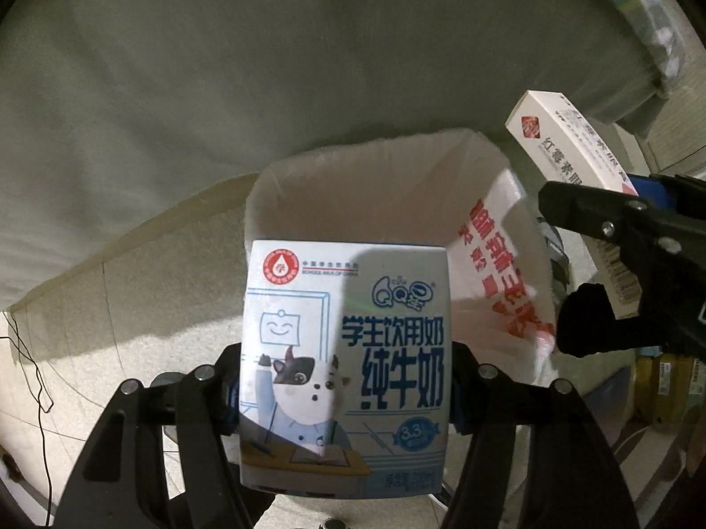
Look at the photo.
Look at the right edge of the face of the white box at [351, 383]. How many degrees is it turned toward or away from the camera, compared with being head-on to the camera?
3° away from the camera
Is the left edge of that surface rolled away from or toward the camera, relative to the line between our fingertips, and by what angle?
1° toward the camera
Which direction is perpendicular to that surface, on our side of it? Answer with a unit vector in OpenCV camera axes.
(0.05, -0.30, -0.95)
